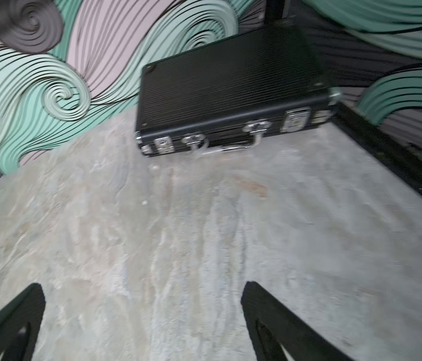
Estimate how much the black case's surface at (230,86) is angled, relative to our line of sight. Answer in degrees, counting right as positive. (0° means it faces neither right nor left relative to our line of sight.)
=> -5
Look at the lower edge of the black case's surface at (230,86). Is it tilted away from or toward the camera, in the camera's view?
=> Toward.
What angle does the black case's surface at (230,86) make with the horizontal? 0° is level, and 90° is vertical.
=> 3°.
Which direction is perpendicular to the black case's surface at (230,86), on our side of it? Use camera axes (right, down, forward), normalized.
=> [-0.06, -0.47, -0.88]
